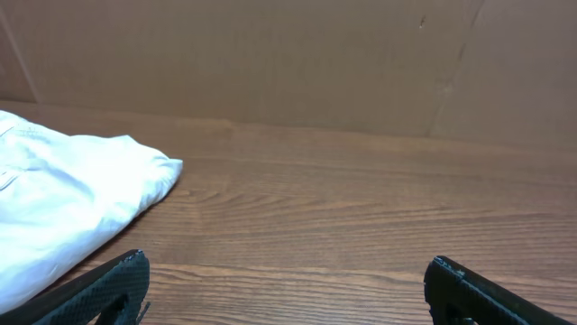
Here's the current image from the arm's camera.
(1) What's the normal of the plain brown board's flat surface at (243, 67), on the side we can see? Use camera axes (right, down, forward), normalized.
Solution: (0.05, 0.55, -0.84)
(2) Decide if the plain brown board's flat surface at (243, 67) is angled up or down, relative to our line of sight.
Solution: down
